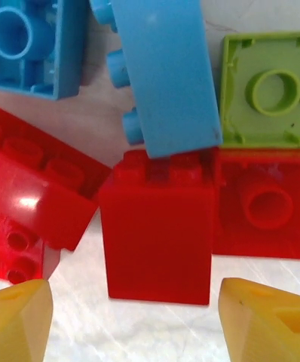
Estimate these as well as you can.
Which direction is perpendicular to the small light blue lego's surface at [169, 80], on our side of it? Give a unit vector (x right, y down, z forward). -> (-0.10, 0.33, -0.94)
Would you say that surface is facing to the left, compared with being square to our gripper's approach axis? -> yes
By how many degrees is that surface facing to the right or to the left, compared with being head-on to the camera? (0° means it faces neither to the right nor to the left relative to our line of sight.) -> left by 2°
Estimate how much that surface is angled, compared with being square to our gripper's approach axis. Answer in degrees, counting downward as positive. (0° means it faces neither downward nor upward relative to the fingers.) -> -7
